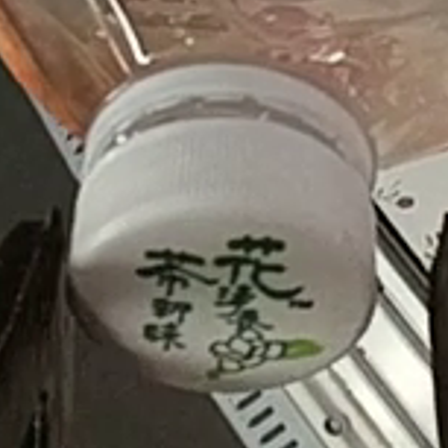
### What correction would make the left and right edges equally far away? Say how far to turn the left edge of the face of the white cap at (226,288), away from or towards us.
Turn it towards us by 3 degrees

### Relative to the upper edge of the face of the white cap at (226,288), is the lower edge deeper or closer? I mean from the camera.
Deeper

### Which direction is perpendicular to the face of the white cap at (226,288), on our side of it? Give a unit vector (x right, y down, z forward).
(-0.04, 0.67, -0.74)

